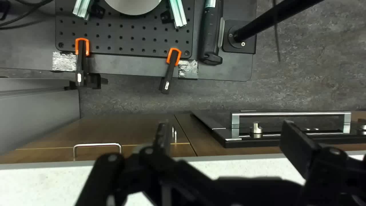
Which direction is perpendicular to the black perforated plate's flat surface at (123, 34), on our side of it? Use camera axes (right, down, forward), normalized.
[0.11, 0.08, -0.99]
